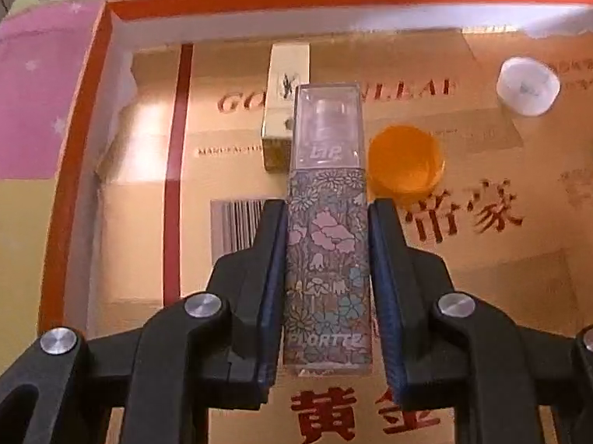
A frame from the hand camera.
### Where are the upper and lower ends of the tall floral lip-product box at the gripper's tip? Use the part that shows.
(327, 84) and (327, 375)

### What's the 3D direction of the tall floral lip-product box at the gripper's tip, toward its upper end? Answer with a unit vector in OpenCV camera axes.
(0.03, -0.94, 0.35)

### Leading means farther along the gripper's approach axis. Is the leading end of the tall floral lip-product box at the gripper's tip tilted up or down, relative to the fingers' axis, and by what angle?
Up by 39°.

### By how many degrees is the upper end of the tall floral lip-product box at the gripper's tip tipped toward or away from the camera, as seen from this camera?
Away from the camera by 21°.

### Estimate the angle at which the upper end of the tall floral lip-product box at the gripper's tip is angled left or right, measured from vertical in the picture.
0°.

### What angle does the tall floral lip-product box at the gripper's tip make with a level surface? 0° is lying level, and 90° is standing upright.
7°.

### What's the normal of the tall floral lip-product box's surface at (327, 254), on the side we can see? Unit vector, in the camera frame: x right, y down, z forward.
(-0.04, -0.34, -0.94)

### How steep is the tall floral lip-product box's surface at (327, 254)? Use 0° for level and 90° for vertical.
8°.

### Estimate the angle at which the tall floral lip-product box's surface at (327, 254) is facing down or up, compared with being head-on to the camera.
Up by 16°.

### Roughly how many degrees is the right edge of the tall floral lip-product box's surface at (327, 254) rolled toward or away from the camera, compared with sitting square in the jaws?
0°.

